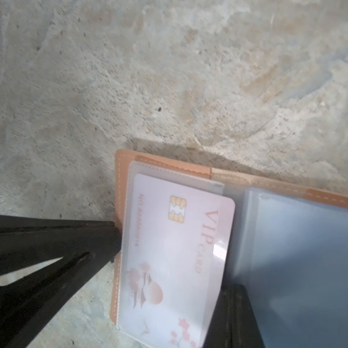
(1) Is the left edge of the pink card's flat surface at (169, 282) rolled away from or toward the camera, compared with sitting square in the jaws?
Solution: away
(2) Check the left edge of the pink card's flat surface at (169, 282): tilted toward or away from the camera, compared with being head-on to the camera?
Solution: away
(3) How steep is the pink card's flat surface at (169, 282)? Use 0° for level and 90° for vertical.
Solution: 2 degrees
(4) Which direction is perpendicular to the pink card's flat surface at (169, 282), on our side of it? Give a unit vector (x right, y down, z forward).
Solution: [-0.56, 0.02, -0.83]
